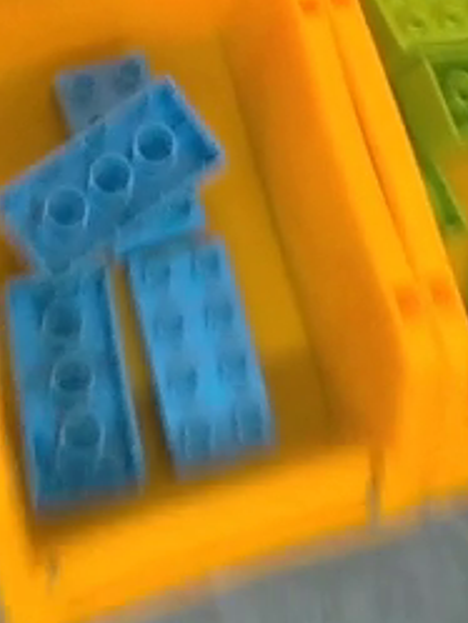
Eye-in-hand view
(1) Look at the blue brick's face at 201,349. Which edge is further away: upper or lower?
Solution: the upper edge
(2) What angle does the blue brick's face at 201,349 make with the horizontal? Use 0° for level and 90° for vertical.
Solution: 3°
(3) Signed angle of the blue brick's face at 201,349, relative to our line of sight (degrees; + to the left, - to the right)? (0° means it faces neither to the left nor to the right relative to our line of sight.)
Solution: -9
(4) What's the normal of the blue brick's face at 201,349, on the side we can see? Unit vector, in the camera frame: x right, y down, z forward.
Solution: [0.19, -0.19, -0.96]
